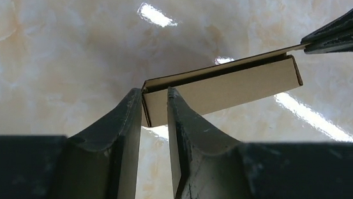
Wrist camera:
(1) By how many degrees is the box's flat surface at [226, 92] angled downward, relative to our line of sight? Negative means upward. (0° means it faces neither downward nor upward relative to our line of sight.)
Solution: 10
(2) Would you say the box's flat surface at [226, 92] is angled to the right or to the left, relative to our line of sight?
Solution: Right.
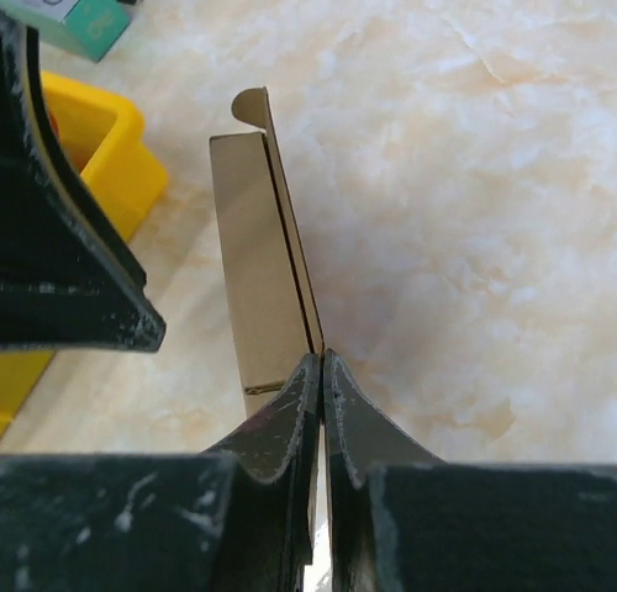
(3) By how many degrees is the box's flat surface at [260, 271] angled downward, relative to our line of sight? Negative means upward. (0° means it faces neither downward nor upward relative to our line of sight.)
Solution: -32
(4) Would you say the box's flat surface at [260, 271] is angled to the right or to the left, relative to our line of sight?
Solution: Left.
